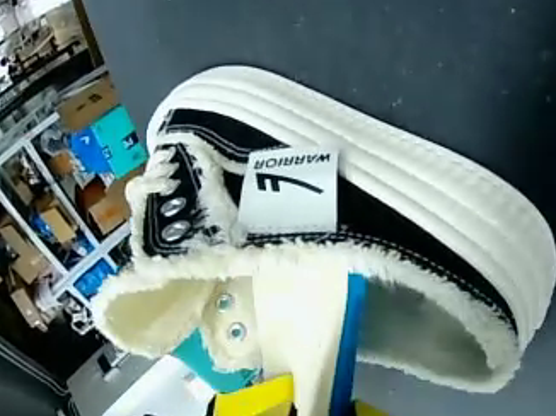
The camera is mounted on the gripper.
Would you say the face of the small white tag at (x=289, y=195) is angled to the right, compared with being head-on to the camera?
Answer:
No.
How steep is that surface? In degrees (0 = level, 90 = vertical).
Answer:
70°.
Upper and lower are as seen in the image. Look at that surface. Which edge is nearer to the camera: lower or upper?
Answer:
The lower edge.
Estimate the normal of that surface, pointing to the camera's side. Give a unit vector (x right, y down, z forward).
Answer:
[-0.33, -0.41, -0.85]
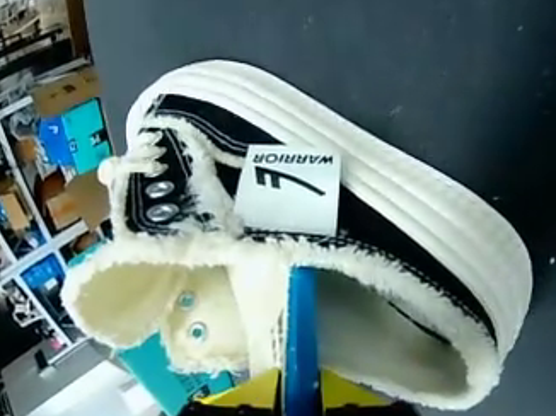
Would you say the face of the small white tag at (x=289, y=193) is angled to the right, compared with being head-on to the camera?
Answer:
No.
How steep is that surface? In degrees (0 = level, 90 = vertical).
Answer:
71°.
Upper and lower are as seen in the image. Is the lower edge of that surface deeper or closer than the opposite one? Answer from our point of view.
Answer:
Closer.
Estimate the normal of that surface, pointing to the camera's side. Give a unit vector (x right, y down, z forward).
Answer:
[-0.16, -0.50, -0.85]
